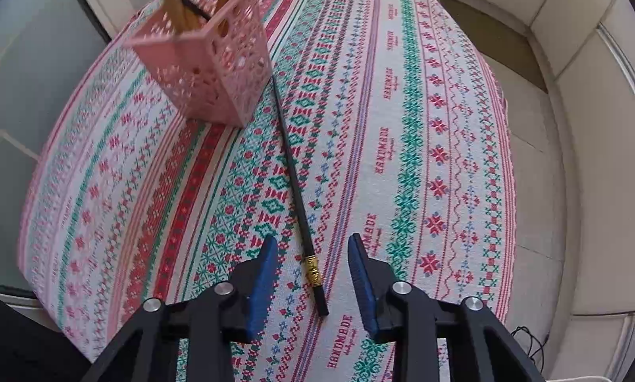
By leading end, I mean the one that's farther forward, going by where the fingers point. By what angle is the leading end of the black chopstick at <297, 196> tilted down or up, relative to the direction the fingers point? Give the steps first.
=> Ends: upper <273, 74>; lower <323, 316>
Axis, lower to upper (right, down, forward): (-0.22, -0.93, 0.30)
Fingers: (-0.02, -0.29, 0.96)
Result: 55° up
